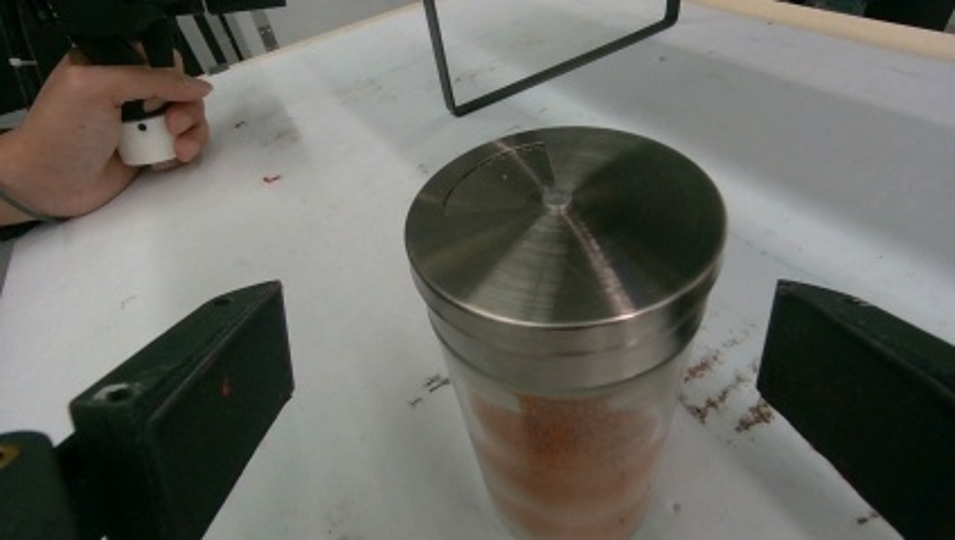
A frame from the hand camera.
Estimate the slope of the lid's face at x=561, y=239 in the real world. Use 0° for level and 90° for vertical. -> 1°
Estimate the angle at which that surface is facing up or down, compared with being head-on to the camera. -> 48° up
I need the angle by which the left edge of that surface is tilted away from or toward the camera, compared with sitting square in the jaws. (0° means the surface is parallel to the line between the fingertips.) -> 9° away from the camera
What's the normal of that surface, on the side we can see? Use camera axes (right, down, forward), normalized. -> (-0.14, -0.70, -0.70)
